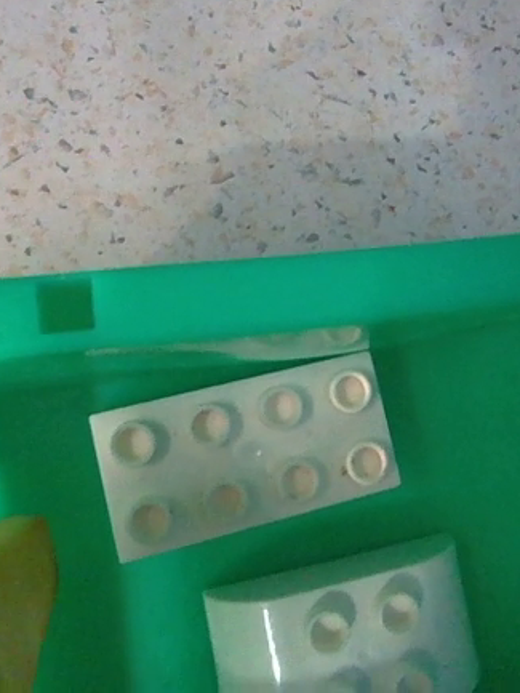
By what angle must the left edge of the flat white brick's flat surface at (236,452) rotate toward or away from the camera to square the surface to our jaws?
turn it 11° away from the camera
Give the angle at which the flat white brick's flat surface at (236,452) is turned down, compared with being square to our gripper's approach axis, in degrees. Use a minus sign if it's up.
-30
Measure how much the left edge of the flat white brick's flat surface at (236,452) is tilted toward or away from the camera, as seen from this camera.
6° toward
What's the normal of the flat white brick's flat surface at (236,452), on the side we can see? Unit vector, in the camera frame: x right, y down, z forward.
[0.14, -0.02, -0.99]
